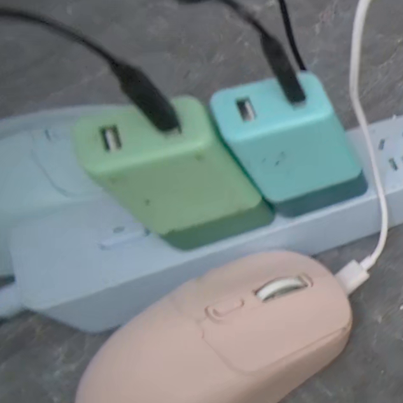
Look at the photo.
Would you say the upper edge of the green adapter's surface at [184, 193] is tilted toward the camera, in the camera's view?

Yes

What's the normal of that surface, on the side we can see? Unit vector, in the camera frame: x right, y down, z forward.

x=0.14, y=0.70, z=-0.70

